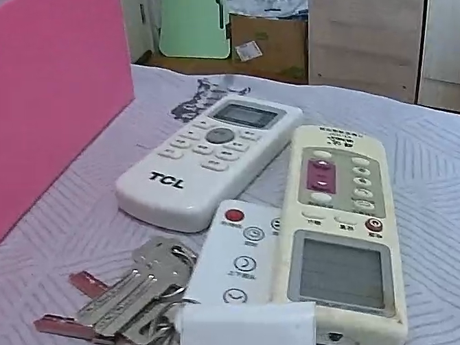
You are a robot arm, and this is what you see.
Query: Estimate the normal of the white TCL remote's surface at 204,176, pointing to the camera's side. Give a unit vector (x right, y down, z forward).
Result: x=-0.03, y=-0.83, z=-0.56
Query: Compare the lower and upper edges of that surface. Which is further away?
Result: the upper edge
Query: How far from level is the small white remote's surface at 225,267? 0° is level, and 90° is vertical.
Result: 5 deg
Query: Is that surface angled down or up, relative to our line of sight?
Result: up
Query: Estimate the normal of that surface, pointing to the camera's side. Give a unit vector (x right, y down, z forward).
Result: x=0.03, y=-0.81, z=-0.59
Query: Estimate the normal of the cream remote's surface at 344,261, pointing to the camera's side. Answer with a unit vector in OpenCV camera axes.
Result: x=0.04, y=-0.82, z=-0.57
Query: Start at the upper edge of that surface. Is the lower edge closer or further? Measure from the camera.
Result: closer
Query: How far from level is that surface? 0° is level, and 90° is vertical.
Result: 6 deg
